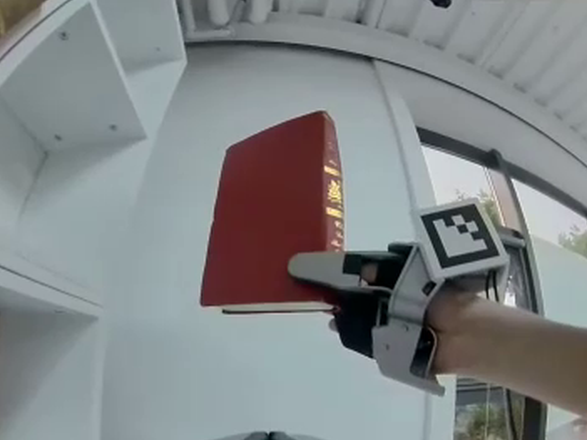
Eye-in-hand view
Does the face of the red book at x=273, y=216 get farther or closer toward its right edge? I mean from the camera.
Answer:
Closer.
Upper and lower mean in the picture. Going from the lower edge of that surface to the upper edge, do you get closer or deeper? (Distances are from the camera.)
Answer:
Deeper.
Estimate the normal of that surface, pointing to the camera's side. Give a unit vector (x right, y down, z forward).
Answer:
x=-0.32, y=-0.49, z=-0.81
